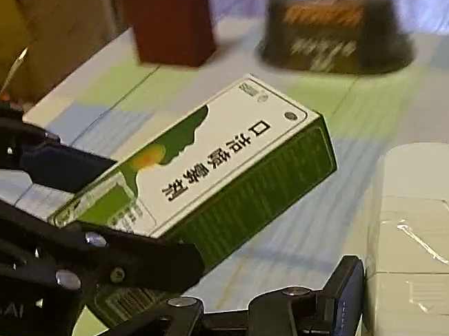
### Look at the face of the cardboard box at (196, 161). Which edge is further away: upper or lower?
upper

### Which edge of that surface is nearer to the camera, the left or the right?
right

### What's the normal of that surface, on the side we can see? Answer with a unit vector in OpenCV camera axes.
(-0.35, -0.69, -0.64)

